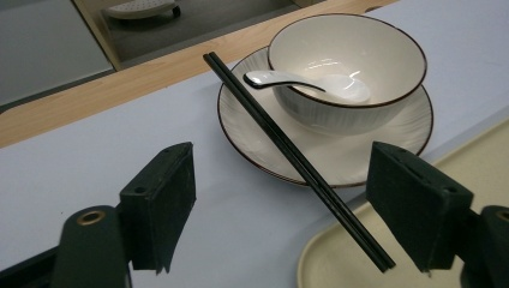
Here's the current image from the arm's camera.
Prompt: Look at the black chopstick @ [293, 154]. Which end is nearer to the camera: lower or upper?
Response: Lower

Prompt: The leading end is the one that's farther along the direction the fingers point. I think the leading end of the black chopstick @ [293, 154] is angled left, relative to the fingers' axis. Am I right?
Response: Yes

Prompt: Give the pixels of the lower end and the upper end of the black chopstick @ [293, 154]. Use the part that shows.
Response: [389, 269] and [207, 52]

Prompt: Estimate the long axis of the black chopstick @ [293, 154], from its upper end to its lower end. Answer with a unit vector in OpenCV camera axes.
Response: (0.53, 0.70, -0.48)

